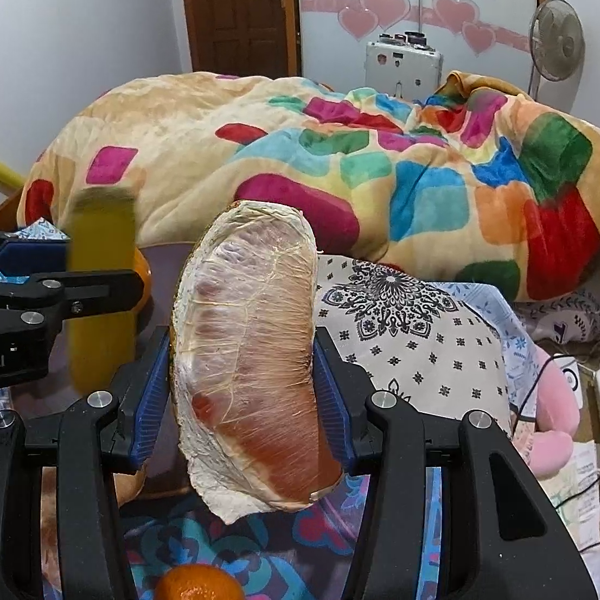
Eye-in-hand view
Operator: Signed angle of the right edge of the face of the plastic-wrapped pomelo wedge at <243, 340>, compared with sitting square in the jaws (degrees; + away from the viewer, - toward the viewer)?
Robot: 1
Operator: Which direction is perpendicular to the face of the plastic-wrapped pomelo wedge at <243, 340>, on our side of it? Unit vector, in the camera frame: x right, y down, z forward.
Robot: (0.19, -0.25, -0.95)
